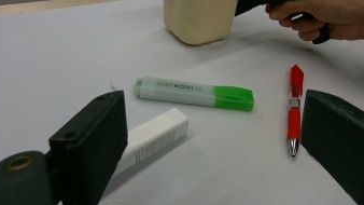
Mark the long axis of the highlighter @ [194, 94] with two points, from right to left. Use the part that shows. [254, 101] and [134, 86]
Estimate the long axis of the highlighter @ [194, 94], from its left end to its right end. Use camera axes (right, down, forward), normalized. (0.99, 0.12, -0.01)
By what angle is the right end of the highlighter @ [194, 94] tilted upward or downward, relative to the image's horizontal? Downward by 7°
